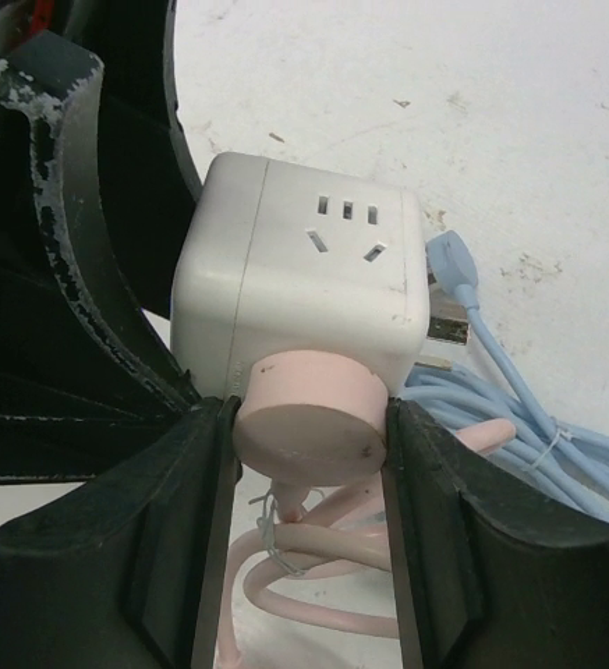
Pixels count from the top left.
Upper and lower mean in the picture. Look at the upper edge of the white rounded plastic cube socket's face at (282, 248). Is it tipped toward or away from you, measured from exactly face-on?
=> away
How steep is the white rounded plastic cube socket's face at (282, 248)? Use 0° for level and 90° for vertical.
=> 22°
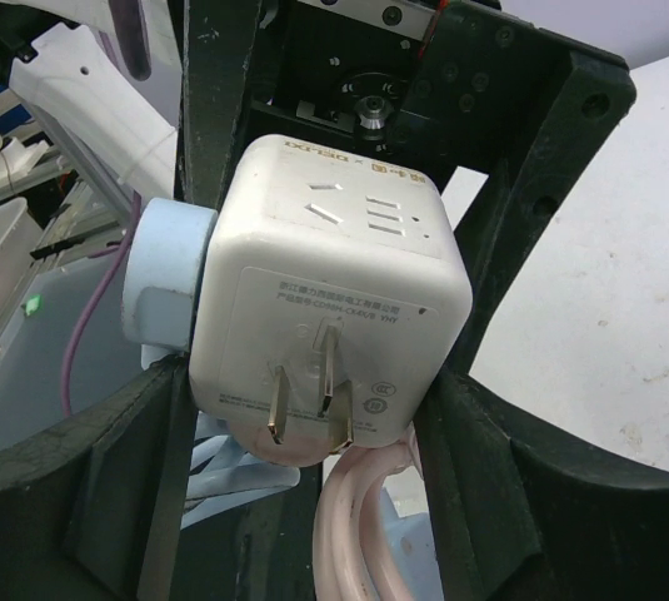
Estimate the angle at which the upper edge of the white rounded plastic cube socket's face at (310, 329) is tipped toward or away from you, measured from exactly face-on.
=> 38° toward
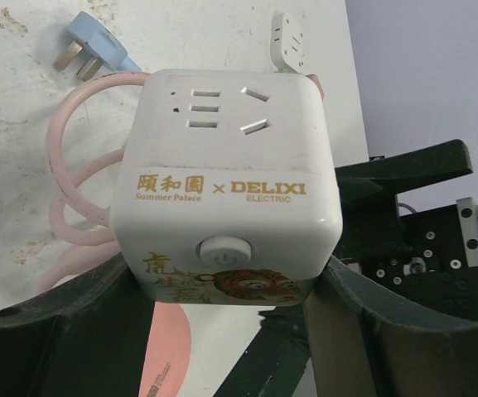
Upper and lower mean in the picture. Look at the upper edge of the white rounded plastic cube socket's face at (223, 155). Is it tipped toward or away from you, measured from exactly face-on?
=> away
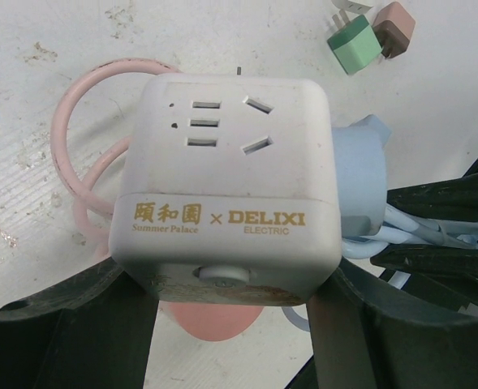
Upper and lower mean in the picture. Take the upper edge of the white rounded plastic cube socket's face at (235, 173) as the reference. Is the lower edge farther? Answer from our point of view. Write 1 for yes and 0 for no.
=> 0
